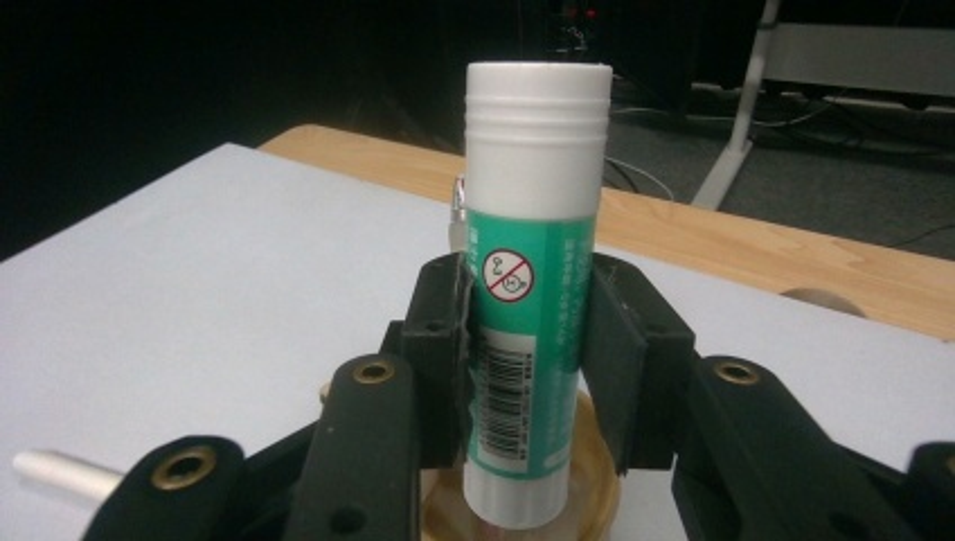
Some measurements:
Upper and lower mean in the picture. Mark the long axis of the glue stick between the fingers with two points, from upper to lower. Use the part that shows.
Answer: (542, 63) and (513, 529)
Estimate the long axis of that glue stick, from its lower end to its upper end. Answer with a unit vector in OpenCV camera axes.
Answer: [0.02, -0.95, -0.32]
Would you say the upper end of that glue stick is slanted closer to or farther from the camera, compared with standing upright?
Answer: Farther
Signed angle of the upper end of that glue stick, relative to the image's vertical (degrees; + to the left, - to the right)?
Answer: -4
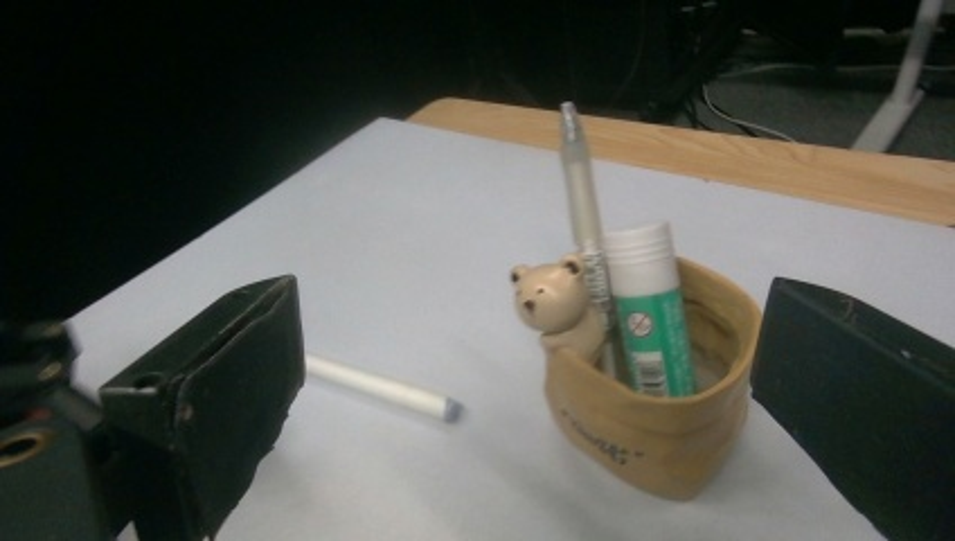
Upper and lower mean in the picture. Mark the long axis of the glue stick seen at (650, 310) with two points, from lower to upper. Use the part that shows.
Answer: (666, 397) and (634, 227)
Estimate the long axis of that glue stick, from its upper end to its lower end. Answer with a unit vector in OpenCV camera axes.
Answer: [0.20, 0.98, 0.06]
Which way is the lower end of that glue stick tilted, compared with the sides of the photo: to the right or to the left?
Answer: Right
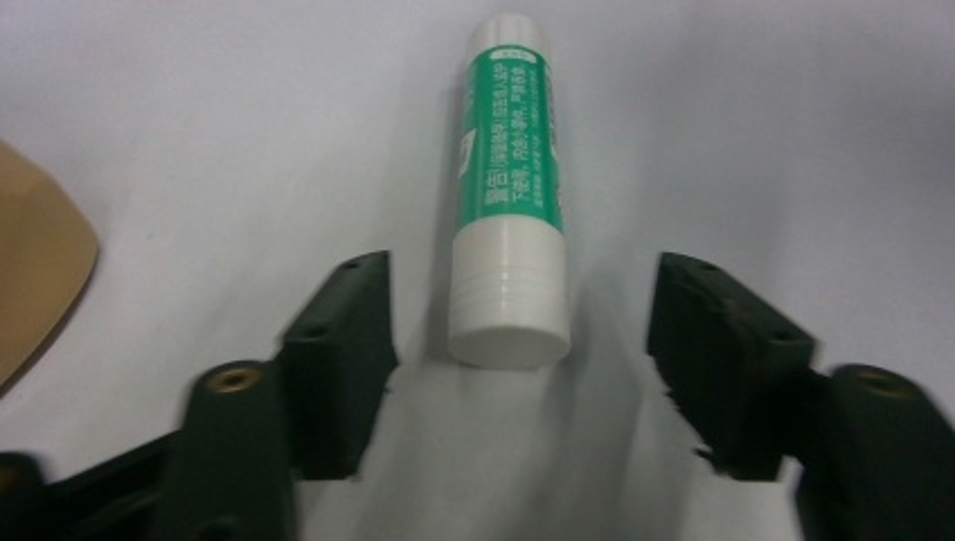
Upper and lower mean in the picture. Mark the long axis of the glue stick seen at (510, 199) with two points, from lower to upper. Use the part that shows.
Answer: (513, 368) and (506, 14)
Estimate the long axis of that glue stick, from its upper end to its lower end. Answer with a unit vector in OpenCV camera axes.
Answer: [-0.02, 0.88, -0.48]
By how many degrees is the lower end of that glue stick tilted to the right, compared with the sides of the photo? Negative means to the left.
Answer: 1
